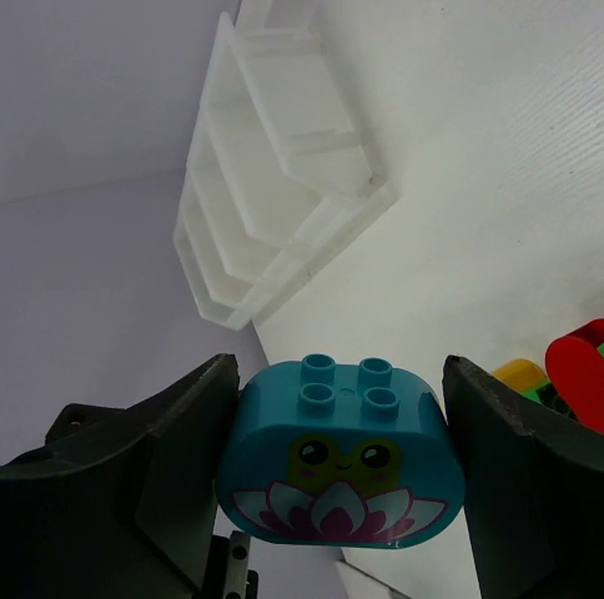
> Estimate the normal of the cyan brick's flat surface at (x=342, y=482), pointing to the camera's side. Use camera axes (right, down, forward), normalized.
[-0.06, 0.41, -0.91]
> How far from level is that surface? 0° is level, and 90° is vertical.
59°
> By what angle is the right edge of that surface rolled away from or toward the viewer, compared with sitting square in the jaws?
1° away
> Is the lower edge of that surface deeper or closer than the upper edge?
Deeper
